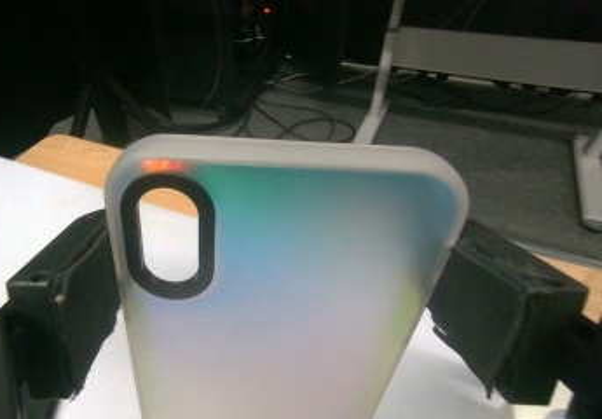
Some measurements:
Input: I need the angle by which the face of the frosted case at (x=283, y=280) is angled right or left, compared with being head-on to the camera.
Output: right by 8°
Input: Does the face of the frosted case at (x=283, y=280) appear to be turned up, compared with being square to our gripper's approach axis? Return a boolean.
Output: false
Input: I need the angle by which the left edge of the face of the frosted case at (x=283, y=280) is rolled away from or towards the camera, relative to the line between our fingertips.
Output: away by 1°
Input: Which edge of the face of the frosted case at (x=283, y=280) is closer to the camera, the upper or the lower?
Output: upper
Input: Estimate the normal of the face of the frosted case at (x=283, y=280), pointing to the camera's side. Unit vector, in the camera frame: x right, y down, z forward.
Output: (0.15, 0.47, -0.87)
